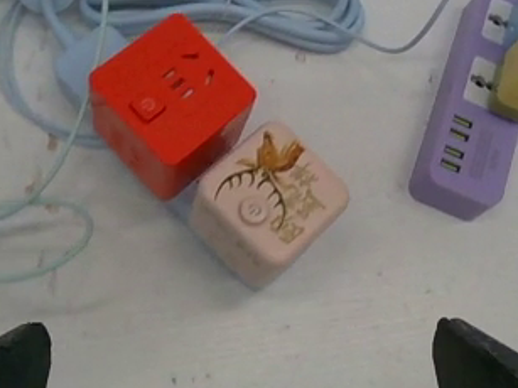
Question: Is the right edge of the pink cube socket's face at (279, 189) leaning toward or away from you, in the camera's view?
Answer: away from me

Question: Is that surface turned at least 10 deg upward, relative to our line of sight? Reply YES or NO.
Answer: YES

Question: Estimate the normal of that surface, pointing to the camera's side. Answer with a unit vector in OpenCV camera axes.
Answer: [0.16, -0.30, -0.94]

